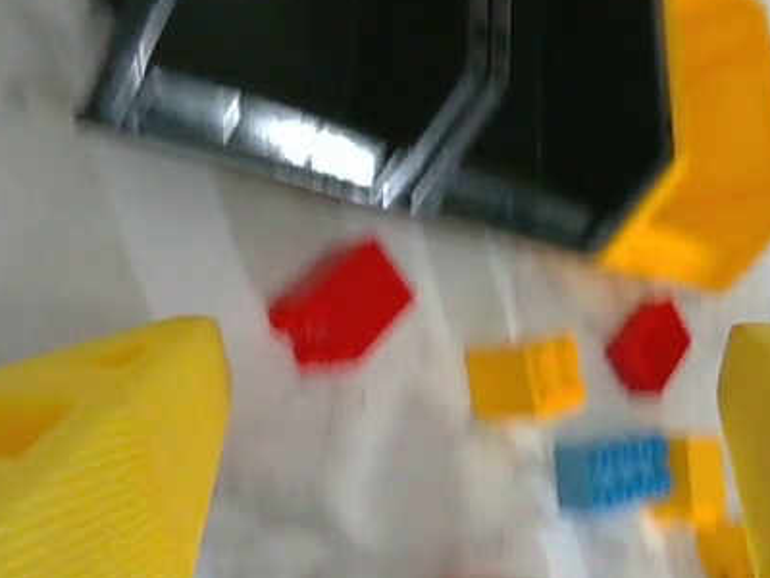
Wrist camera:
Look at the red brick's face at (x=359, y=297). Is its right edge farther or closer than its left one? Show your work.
Normal (right, down, forward): [0.55, -0.10, -0.83]
Result: farther
